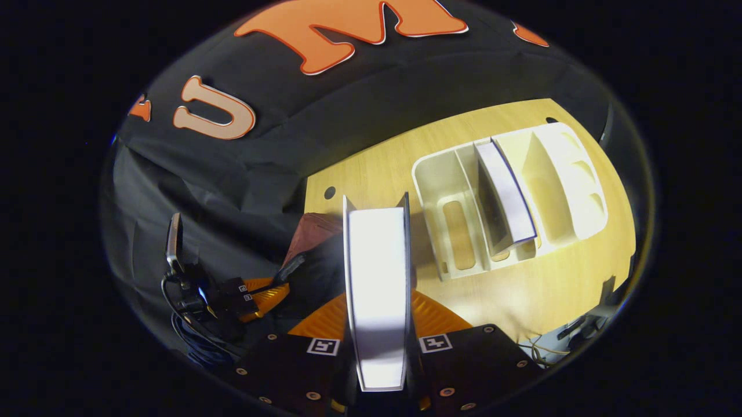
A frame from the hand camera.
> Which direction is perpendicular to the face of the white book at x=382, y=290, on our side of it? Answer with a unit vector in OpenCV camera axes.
[-0.04, -0.24, -0.97]
